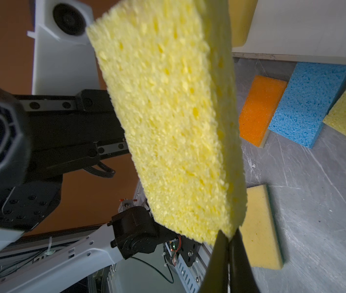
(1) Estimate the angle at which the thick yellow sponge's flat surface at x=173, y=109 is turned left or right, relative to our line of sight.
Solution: 51° left
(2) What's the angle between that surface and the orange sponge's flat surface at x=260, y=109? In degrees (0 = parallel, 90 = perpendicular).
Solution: 31°
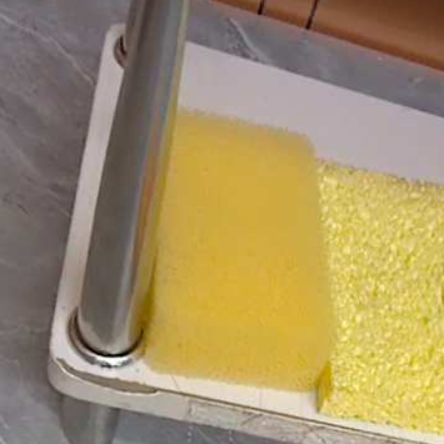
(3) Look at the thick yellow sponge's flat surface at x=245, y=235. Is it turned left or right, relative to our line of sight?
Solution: right
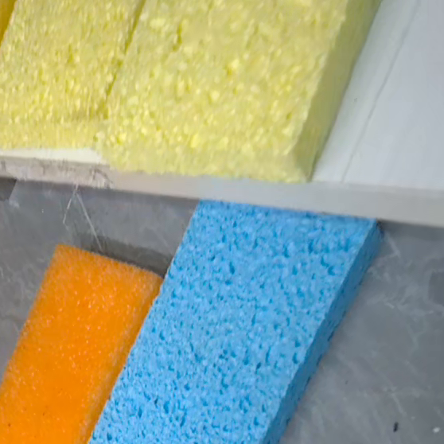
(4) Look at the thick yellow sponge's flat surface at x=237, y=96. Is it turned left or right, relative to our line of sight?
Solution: left
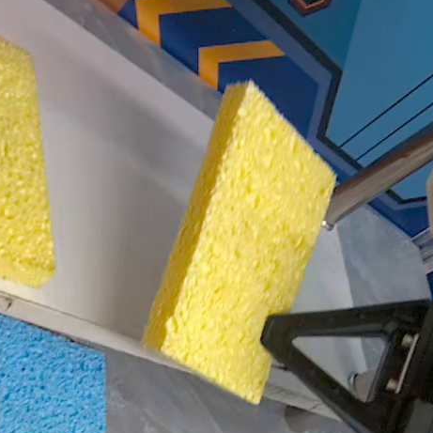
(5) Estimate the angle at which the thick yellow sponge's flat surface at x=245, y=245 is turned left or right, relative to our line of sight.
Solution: 46° right
